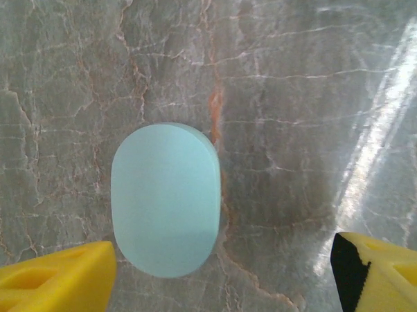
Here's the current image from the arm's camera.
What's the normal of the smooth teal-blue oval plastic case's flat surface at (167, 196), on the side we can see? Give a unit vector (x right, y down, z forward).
(-0.13, 0.14, -0.98)
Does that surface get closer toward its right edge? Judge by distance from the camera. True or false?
True
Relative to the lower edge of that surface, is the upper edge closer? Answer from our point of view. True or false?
True
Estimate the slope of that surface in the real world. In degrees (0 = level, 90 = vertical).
1°
